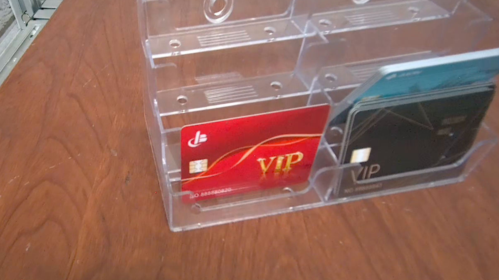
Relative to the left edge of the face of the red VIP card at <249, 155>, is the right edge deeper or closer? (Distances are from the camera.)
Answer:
deeper
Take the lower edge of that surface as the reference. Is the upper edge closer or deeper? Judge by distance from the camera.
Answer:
closer
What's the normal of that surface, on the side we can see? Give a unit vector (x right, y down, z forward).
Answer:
(0.38, 0.49, -0.78)
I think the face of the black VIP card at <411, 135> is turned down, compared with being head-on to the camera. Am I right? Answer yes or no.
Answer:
yes
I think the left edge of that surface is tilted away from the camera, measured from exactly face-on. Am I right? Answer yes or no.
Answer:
no
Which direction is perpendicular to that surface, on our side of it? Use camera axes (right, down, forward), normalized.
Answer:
(0.39, 0.48, -0.79)
